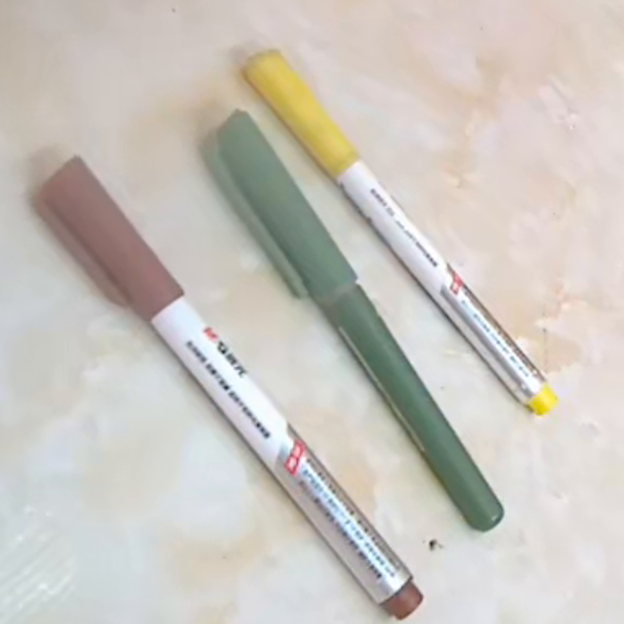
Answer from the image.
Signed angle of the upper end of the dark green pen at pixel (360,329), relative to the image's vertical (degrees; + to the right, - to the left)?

-35

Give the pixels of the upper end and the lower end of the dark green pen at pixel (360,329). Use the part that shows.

(216,124) and (496,524)

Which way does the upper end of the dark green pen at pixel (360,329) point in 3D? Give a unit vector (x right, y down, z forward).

(-0.58, -0.82, 0.01)

